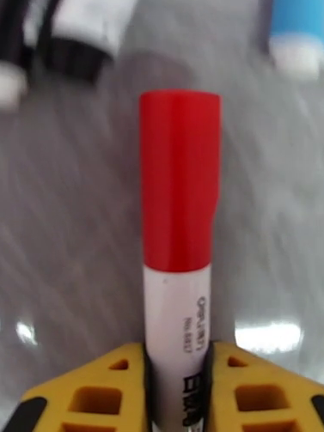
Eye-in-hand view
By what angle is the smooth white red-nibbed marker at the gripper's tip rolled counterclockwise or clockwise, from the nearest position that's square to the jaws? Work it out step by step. Ends: upper <182, 90>; lower <172, 431>
Axis, lower to upper (right, down, forward): x=0.02, y=-0.98, z=-0.22
Fingers: x=0.04, y=-0.54, z=0.84
Result: clockwise by 1°
